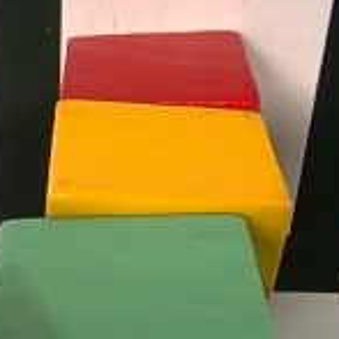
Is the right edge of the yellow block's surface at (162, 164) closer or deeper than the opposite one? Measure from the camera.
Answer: deeper
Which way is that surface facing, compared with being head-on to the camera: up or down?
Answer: up
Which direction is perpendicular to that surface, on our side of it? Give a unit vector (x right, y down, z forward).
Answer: (0.09, -0.87, -0.49)
